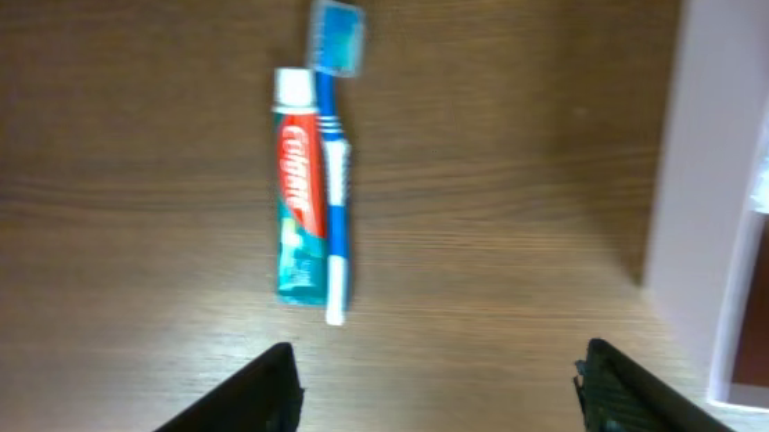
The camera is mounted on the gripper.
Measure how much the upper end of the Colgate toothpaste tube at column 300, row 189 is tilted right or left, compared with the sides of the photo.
left by 3°
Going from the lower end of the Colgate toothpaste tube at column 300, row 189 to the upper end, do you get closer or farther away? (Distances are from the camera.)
closer
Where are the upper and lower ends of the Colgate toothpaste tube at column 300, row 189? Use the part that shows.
column 294, row 68 and column 306, row 306
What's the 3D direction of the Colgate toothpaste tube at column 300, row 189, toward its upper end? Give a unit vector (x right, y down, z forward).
x=0.01, y=-0.93, z=-0.37
